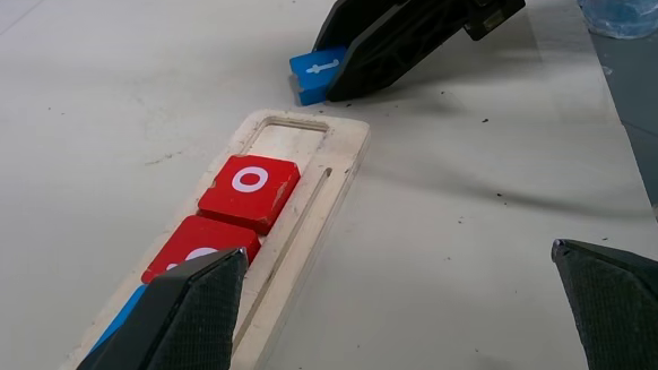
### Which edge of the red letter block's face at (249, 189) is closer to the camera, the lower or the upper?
The lower edge.

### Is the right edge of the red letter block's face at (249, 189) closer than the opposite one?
Yep.

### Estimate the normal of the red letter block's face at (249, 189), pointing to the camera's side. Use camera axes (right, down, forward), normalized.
[-0.13, -0.73, -0.67]

